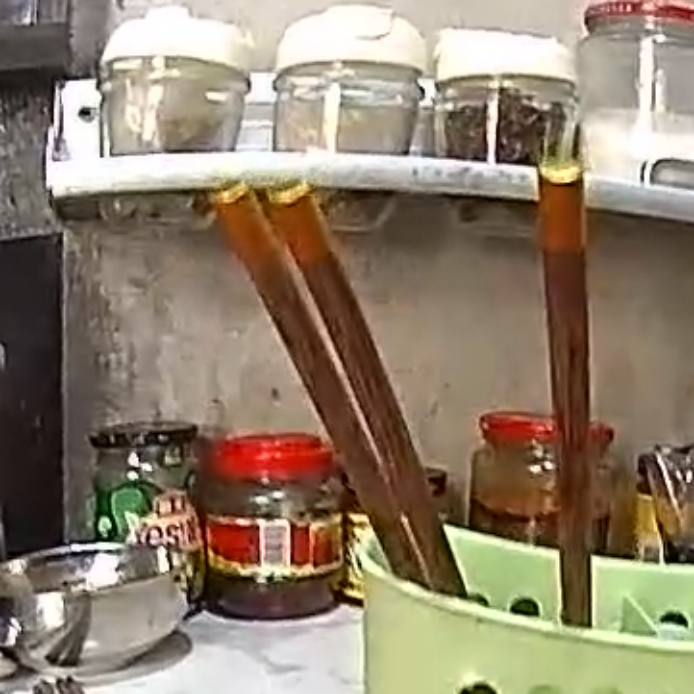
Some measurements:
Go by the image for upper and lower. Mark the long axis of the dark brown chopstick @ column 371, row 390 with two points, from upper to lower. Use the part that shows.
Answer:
column 288, row 183 and column 449, row 603
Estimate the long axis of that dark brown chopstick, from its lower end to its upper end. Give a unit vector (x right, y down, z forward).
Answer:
(-0.29, -0.80, -0.53)
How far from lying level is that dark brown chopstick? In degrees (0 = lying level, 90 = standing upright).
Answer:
54 degrees
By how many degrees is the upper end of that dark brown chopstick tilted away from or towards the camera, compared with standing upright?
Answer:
towards the camera by 32 degrees
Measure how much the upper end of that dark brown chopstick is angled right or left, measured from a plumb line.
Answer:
left by 20 degrees
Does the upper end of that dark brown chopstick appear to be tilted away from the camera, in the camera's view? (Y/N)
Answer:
N
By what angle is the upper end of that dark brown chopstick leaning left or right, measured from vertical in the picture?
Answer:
left by 21 degrees
